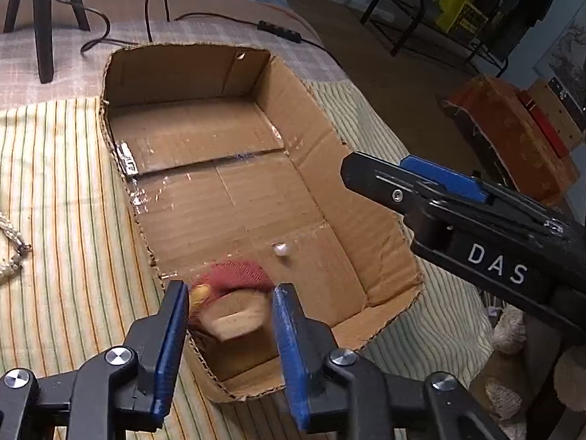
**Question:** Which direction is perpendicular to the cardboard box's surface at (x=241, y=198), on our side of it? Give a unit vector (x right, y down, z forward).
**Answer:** x=0.44, y=-0.48, z=-0.76

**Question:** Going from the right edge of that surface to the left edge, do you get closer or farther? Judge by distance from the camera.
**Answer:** closer

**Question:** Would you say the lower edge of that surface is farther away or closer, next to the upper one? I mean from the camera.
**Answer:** closer

